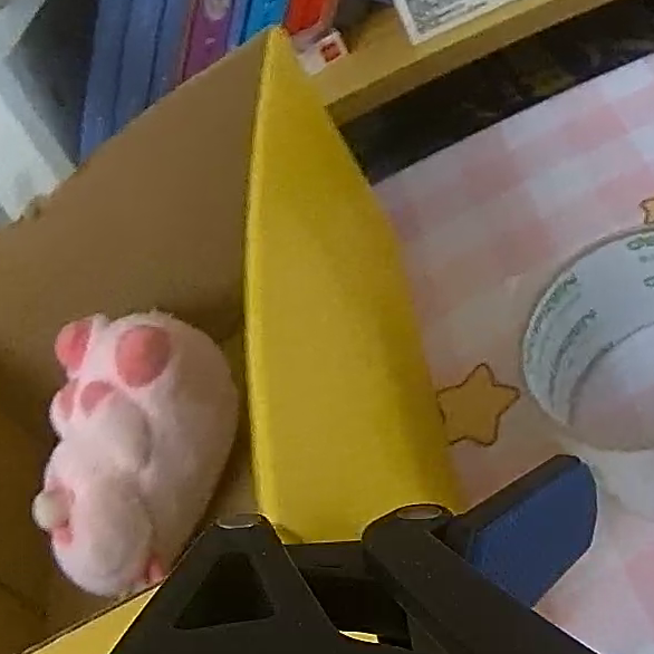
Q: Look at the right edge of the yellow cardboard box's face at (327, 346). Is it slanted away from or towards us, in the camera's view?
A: Away from us
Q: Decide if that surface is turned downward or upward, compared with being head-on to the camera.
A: Upward
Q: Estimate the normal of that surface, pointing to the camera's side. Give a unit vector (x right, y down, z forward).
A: x=0.85, y=-0.43, z=-0.31
